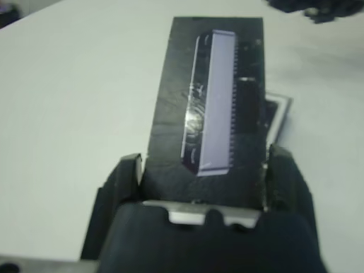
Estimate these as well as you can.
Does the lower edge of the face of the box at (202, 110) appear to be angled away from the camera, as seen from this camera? no
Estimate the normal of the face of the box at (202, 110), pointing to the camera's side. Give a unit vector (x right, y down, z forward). x=-0.12, y=-0.52, z=-0.85
